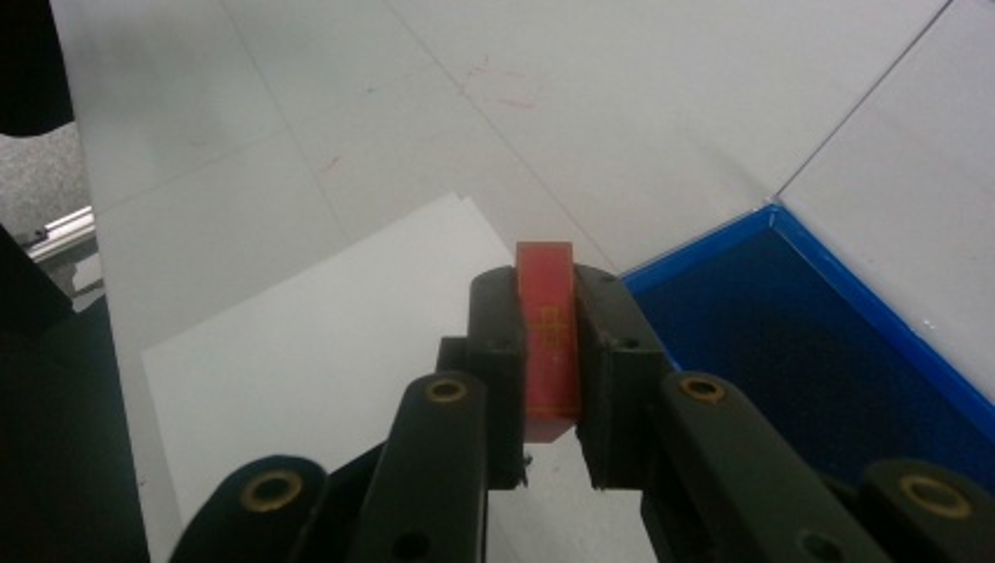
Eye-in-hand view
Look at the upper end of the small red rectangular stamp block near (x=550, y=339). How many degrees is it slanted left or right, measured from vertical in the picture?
Left by 4 deg
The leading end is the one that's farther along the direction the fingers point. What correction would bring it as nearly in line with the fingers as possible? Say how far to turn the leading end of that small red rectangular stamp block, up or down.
Turn it down by 45 deg
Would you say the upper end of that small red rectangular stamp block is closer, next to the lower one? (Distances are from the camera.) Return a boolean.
False
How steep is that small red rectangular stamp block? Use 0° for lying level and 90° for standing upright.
3 deg
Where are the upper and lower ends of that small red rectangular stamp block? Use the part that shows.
(x=544, y=241) and (x=556, y=442)
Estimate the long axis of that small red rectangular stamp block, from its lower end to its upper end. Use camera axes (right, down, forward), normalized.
x=-0.01, y=-0.89, z=0.46
